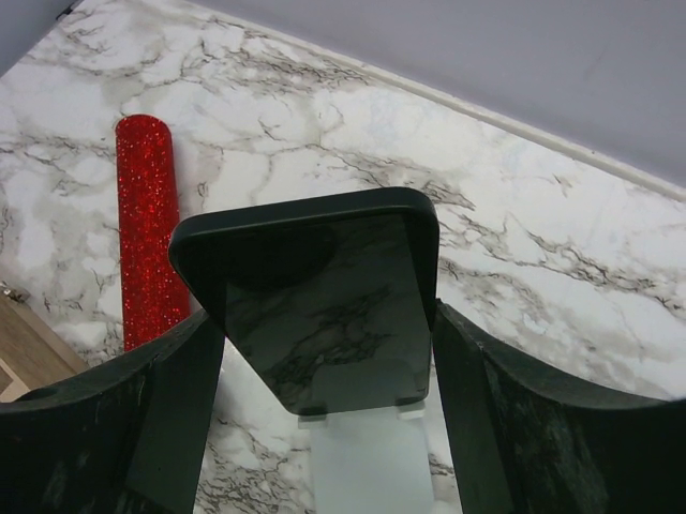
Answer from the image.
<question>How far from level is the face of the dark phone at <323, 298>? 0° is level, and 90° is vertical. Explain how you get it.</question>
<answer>Normal (right, down, forward): [0.07, 0.79, -0.60]
Up: [-0.09, -0.37, -0.92]
Result: 75°.</answer>
